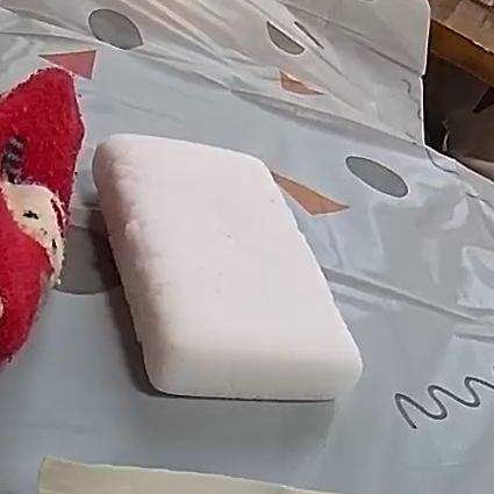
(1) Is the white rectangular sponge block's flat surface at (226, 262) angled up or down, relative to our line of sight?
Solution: up
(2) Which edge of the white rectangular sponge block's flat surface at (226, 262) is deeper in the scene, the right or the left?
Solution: the right edge
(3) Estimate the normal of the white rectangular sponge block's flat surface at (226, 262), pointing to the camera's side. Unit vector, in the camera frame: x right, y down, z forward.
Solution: [0.39, -0.72, -0.57]
